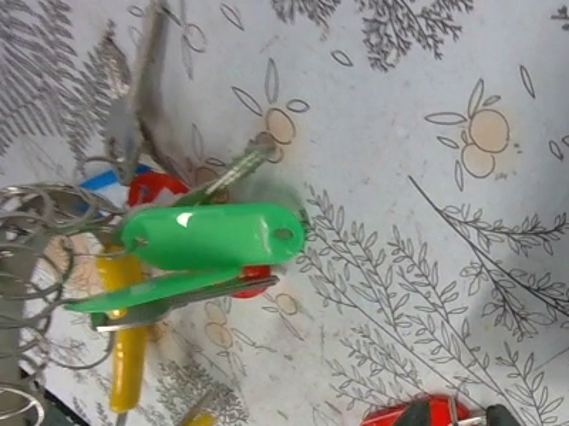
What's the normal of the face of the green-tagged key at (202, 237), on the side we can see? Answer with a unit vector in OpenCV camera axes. [-0.17, 0.29, -0.94]
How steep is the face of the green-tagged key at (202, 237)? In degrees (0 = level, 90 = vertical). 29 degrees.
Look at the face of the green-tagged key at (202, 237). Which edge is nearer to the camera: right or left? The right edge.
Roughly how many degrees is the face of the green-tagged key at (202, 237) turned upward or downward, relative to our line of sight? Downward by 20 degrees.
